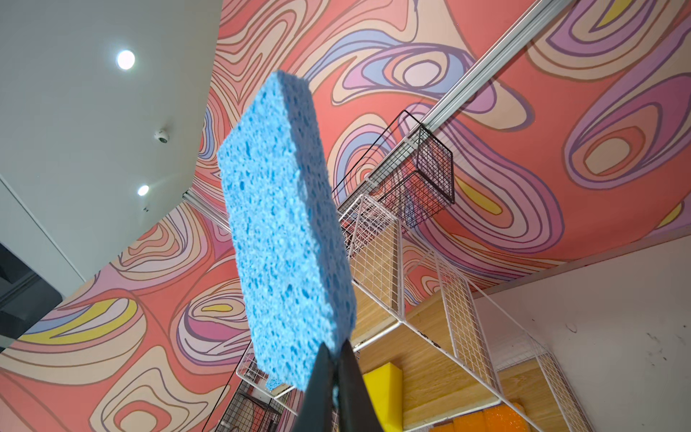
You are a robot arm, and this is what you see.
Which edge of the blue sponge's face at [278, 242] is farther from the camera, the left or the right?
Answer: Left.
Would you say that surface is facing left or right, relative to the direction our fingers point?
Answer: Left.
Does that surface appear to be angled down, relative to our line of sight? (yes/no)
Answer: Yes.
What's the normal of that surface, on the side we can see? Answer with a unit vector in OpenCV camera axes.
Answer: x=-0.63, y=0.11, z=-0.77
